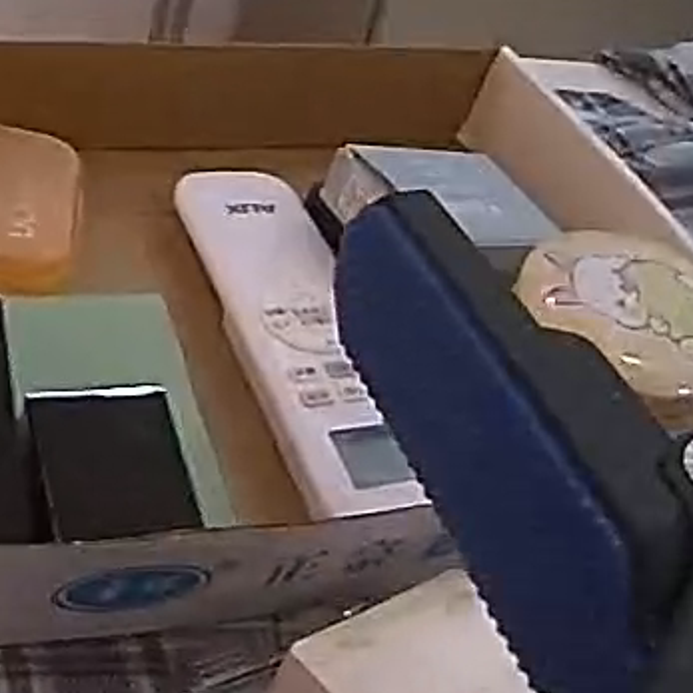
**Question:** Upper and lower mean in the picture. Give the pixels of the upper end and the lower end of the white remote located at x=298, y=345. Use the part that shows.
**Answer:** x=226, y=154 and x=365, y=535

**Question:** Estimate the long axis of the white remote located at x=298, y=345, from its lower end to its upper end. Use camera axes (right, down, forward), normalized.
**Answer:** (-0.30, -0.68, 0.67)

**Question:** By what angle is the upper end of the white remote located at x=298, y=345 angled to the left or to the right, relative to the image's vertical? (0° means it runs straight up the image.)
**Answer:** 20 degrees left

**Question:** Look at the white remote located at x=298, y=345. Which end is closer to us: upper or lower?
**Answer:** lower

